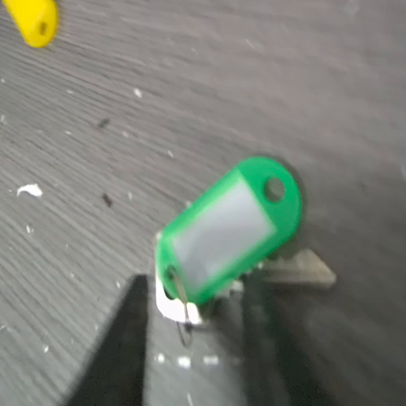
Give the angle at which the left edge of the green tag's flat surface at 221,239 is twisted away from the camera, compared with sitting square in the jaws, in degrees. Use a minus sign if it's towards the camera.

30

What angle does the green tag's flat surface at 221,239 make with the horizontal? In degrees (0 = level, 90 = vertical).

2 degrees.

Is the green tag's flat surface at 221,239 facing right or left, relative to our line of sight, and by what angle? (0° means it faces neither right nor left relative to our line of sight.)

Left by 26 degrees.

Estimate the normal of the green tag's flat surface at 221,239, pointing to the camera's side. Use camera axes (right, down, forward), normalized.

x=-0.47, y=0.08, z=-0.88

